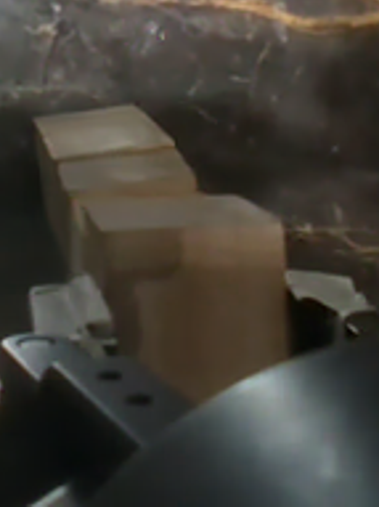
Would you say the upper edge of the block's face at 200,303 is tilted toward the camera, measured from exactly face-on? yes
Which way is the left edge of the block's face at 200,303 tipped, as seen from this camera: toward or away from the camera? toward
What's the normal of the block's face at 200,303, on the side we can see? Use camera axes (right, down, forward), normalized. [0.14, 0.11, -0.98]
